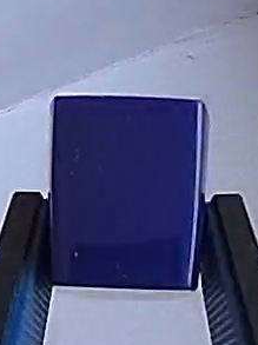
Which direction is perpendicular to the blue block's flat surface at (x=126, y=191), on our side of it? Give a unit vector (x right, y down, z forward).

[-0.10, -0.12, -0.99]

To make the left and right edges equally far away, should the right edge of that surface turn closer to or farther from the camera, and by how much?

Turn it farther from the camera by 6 degrees.

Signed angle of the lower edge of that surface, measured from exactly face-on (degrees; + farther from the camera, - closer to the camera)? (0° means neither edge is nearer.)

-5

